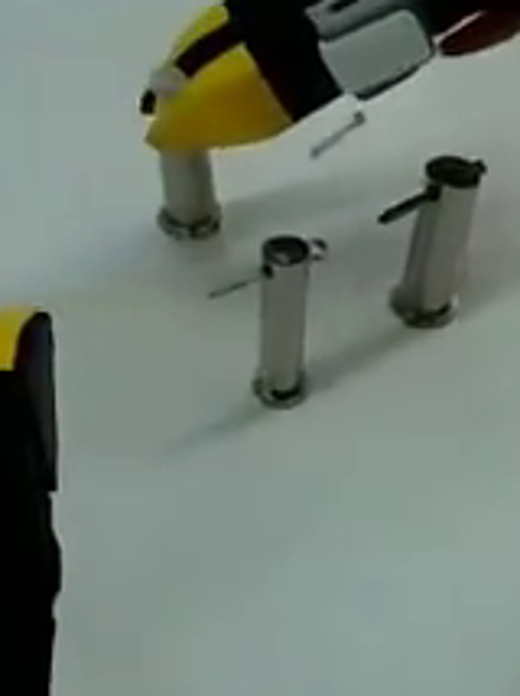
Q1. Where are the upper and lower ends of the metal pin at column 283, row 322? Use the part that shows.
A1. column 287, row 235 and column 280, row 408

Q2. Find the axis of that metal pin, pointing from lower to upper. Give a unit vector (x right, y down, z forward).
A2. x=0.02, y=-0.65, z=-0.76

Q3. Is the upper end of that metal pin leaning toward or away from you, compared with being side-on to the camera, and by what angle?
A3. Toward me by 48°.

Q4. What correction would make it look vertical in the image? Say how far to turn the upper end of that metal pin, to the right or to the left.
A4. Turn it to the left by 3°.

